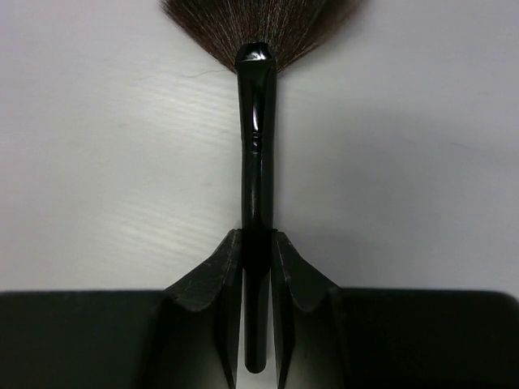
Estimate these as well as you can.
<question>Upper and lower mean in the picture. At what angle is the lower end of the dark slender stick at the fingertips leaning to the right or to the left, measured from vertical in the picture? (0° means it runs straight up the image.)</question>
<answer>0°</answer>
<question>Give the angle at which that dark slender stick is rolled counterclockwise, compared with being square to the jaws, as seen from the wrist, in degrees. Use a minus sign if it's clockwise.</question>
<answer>-1</answer>
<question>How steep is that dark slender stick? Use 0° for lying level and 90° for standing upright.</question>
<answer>1°</answer>
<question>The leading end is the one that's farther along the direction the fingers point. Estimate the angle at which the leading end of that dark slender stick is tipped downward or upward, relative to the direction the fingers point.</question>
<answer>Up by 50°</answer>
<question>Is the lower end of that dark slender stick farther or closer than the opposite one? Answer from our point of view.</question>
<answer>Farther</answer>
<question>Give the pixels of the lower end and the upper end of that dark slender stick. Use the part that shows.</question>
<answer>(256, 372) and (259, 43)</answer>
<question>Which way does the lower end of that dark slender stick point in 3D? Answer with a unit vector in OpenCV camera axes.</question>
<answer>(-0.01, 0.99, 0.17)</answer>
